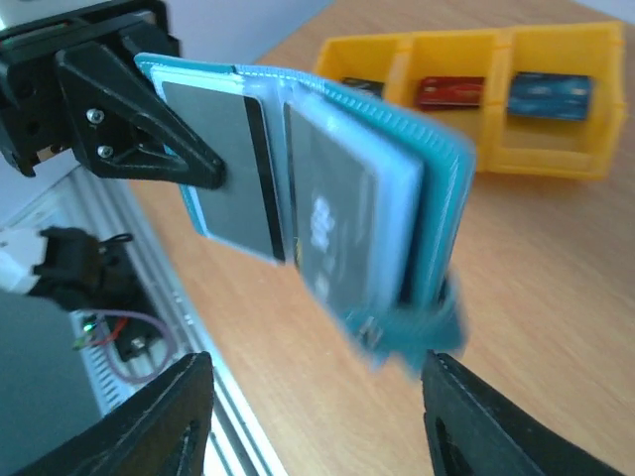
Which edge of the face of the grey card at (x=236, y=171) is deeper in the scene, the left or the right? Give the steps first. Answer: Normal (right, down, forward): [-0.49, 0.56, -0.67]
Result: left
